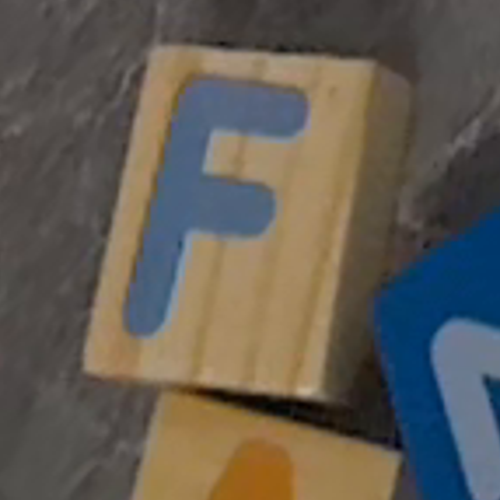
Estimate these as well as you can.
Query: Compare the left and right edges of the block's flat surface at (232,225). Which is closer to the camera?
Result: the right edge
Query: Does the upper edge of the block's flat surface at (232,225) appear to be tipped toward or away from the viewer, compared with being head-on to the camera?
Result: away from the viewer
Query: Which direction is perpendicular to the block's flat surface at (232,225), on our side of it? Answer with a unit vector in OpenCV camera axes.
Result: [-0.39, -0.15, -0.91]
